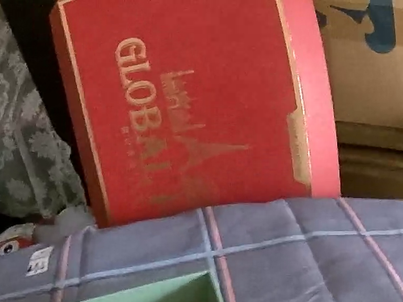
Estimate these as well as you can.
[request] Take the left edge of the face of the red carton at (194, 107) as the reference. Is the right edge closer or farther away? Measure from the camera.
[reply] Closer.
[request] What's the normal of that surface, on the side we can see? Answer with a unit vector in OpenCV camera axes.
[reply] (-0.14, 0.11, -0.98)
